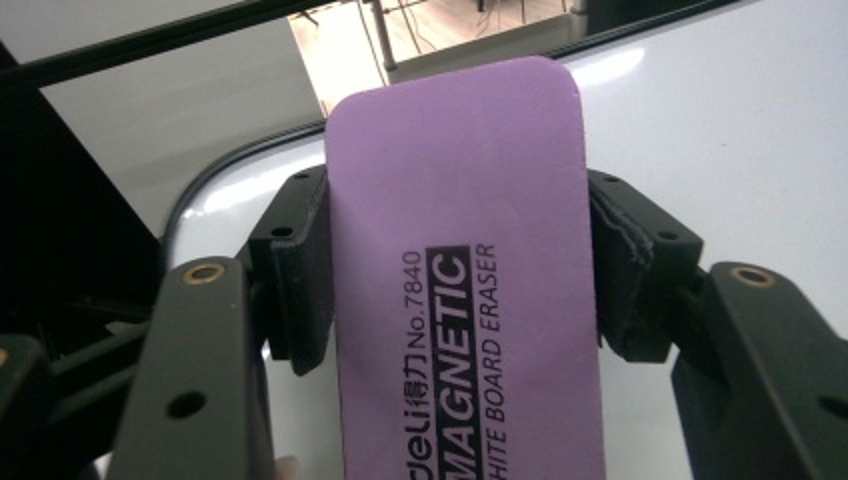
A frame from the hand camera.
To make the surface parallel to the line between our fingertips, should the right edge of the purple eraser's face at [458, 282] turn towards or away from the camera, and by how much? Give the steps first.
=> Normal (right, down, forward): [-0.19, -0.02, -0.98]
Line between the fingertips: [1.00, 0.00, 0.00]
Result: Turn it 11° away from the camera
